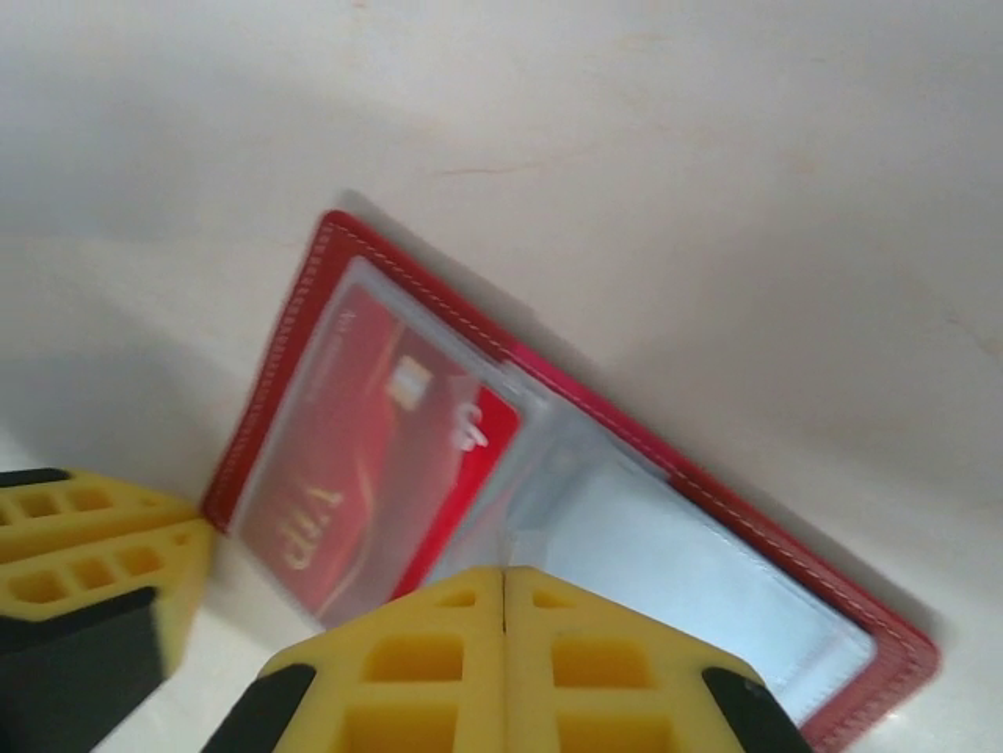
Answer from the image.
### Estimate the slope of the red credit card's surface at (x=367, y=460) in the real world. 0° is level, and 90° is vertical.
3 degrees

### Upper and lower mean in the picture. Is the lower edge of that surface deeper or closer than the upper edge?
deeper

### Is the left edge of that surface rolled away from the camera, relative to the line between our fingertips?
yes

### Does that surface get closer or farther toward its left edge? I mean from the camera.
farther

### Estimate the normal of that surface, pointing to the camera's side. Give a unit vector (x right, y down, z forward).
(-0.40, 0.08, -0.91)

